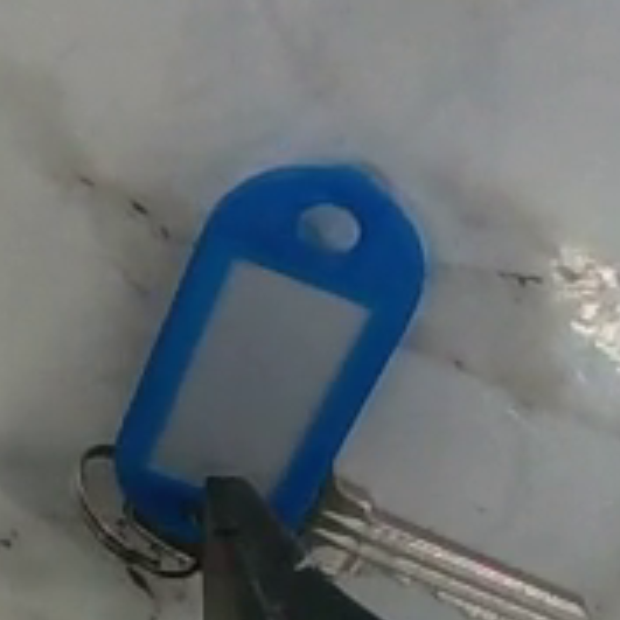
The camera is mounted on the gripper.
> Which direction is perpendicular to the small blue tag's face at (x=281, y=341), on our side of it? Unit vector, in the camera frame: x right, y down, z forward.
(-0.09, 0.45, -0.89)
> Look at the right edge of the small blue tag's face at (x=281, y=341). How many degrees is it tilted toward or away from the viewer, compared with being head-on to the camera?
7 degrees toward
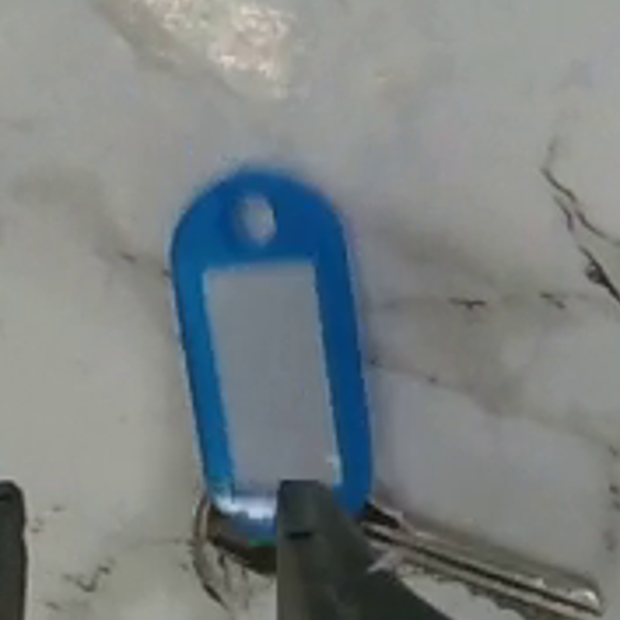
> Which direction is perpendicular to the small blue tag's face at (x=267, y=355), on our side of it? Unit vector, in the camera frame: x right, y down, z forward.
(-0.22, 0.33, -0.92)
